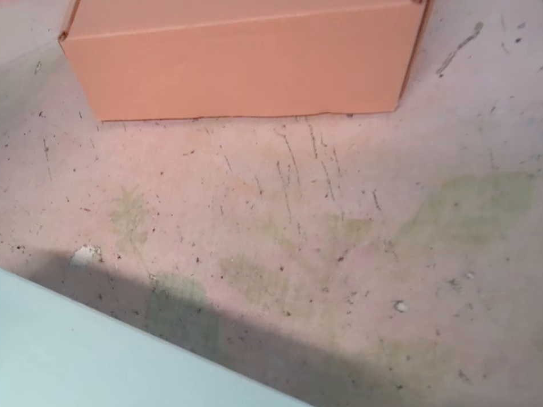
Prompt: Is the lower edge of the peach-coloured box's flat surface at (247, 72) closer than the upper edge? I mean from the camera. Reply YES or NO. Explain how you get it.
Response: Normal (right, down, forward): [-0.15, 0.76, -0.63]
Result: NO

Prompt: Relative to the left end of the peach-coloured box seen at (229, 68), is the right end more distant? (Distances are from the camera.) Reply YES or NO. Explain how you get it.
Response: Ends: right (411, 71); left (63, 65)
Axis, left to right (right, down, forward): [0.99, 0.14, -0.08]
Result: NO

